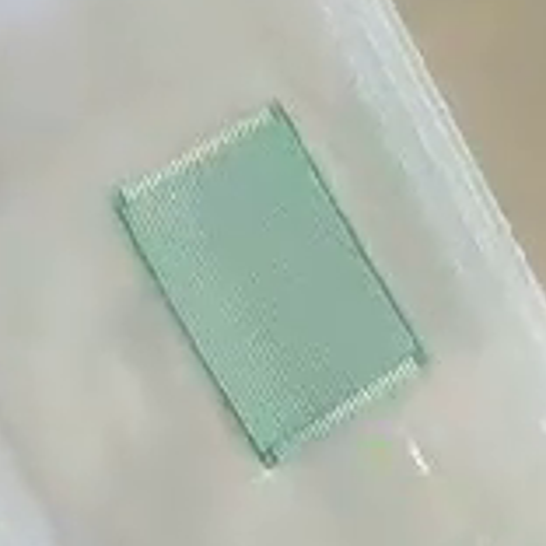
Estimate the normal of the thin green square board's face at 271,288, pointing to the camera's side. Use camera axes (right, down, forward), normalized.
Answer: (0.09, -0.05, -0.99)
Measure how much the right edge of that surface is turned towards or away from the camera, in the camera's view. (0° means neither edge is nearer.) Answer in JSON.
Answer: {"direction": "away", "degrees": 5}
